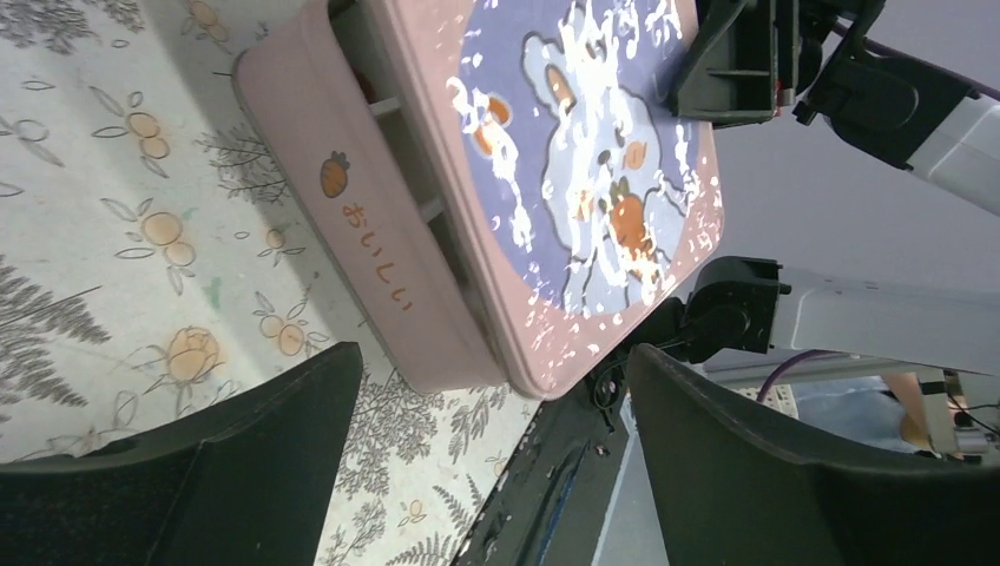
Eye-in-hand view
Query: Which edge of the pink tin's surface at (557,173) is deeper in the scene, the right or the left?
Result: right
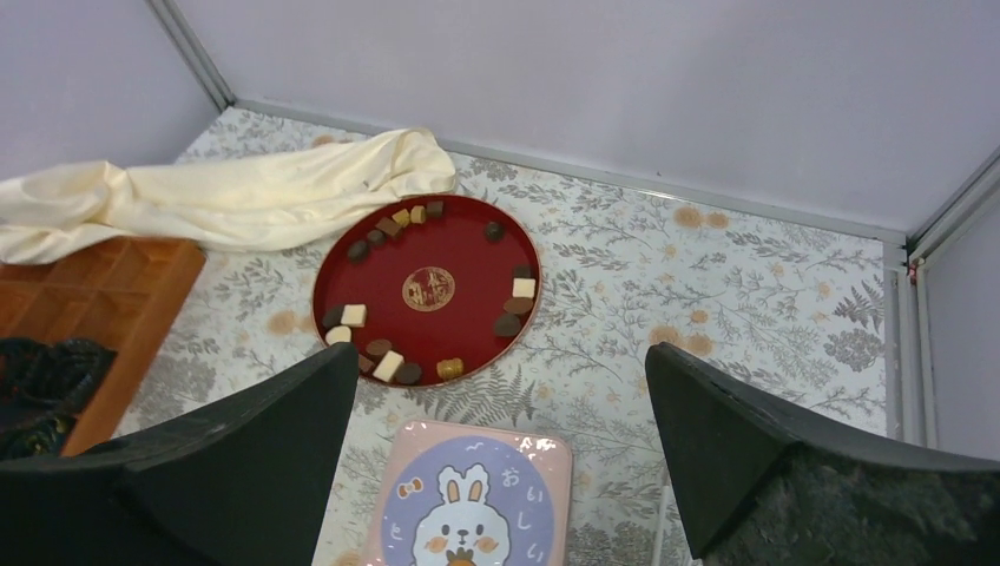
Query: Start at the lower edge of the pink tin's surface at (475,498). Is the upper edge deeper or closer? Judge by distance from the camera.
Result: deeper
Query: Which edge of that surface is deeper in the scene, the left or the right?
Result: left
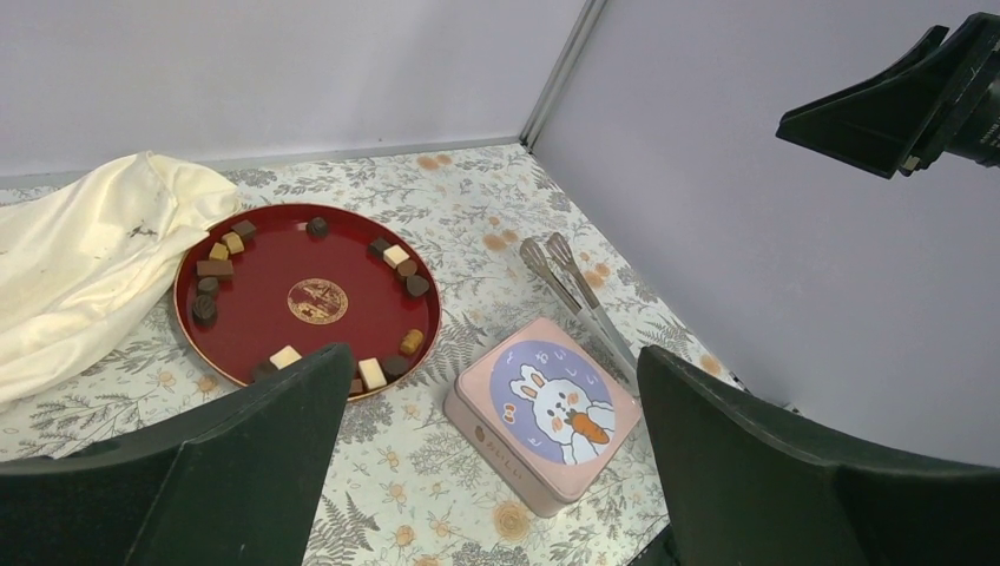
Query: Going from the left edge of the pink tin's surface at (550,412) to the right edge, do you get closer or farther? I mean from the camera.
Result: farther
